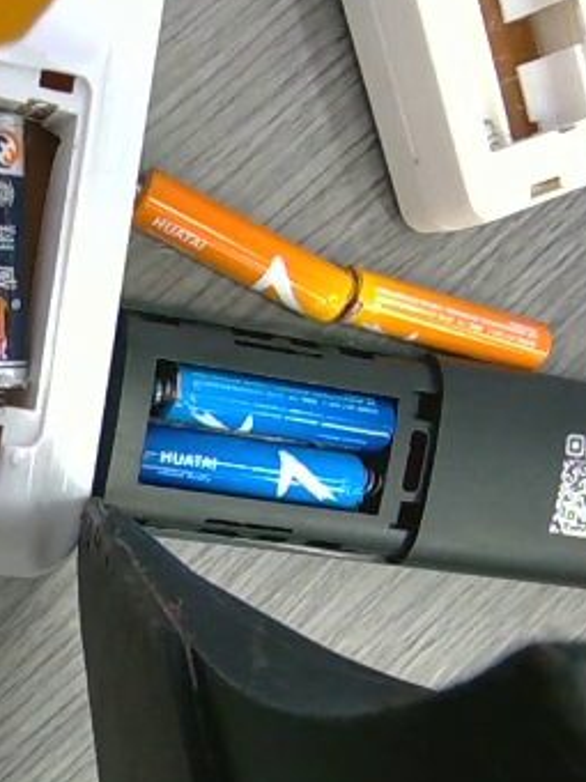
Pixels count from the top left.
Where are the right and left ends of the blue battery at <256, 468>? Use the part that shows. <377, 485> and <142, 453>
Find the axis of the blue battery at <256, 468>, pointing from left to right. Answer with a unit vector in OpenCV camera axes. (0.86, 0.14, 0.49)
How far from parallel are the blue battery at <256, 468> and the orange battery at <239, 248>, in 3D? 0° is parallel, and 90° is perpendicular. 17°
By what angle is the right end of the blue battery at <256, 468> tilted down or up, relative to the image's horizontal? down by 8°
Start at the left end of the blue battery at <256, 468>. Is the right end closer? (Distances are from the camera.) no
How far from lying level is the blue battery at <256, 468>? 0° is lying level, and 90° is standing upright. 2°
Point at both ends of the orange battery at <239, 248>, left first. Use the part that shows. <135, 191> and <347, 307>
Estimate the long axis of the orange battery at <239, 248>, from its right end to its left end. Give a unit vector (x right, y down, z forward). (-0.77, -0.42, -0.49)
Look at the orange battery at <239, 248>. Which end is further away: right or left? right
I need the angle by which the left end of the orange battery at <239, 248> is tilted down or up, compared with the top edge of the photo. up by 29°
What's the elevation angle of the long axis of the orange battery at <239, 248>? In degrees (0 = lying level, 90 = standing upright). 0°
